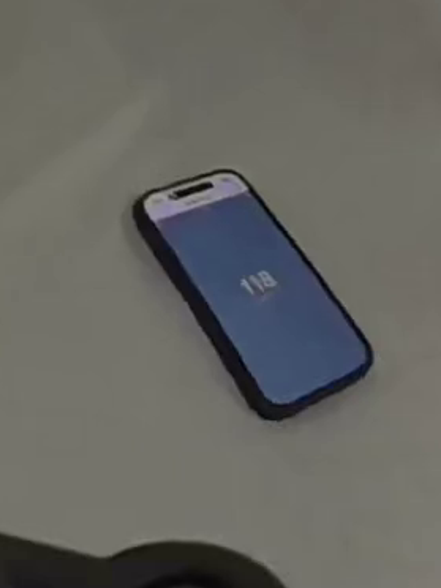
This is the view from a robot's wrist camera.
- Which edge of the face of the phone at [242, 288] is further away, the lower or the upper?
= upper
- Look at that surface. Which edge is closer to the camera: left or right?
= left
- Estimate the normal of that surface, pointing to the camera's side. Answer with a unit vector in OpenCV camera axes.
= (0.30, -0.63, -0.72)
